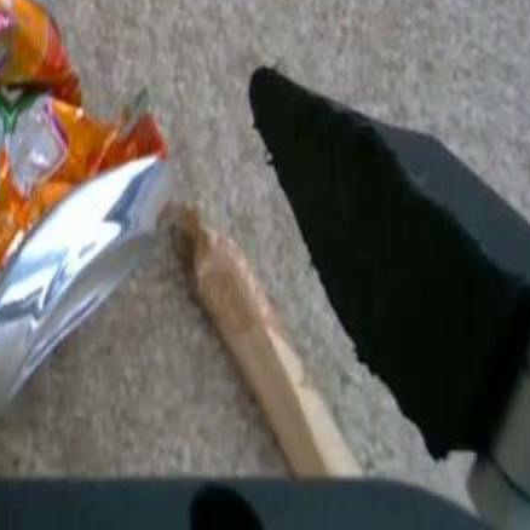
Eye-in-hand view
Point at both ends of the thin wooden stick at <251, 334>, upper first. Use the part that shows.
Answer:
<179, 203> and <338, 490>
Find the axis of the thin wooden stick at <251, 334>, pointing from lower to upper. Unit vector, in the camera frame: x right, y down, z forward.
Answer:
x=-0.57, y=-0.82, z=0.07
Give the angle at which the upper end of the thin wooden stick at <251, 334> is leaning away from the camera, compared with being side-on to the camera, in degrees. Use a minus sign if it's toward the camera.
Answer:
1
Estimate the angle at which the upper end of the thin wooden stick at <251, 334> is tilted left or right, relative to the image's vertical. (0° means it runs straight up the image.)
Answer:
29 degrees left
